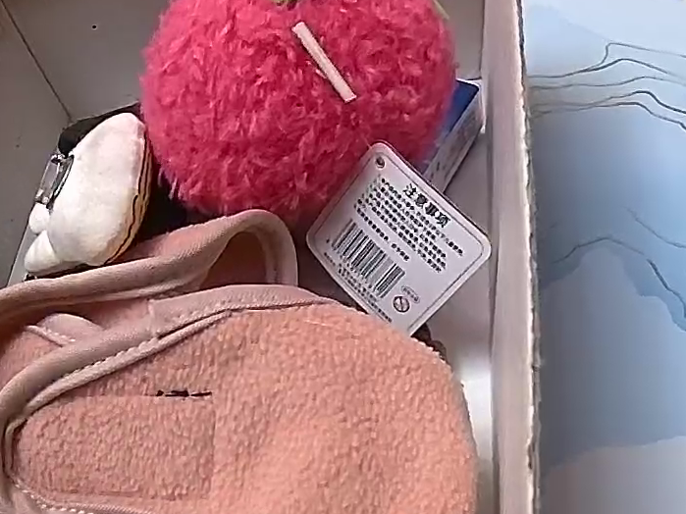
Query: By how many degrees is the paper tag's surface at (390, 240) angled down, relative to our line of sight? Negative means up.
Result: -4
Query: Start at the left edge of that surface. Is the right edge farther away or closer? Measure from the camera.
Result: Closer.
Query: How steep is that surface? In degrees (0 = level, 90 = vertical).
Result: 37 degrees.
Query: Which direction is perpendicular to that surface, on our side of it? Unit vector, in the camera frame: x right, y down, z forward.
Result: x=-0.52, y=-0.03, z=-0.85
